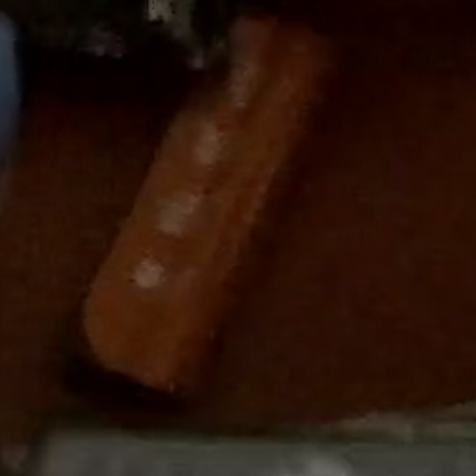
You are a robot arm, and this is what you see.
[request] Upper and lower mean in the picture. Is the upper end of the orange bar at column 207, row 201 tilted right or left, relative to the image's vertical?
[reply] right
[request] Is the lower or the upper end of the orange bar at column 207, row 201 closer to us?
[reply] lower
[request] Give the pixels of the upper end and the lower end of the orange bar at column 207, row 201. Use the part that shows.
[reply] column 300, row 22 and column 114, row 379
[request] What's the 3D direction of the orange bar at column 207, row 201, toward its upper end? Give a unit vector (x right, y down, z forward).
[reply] x=0.42, y=-0.85, z=0.31
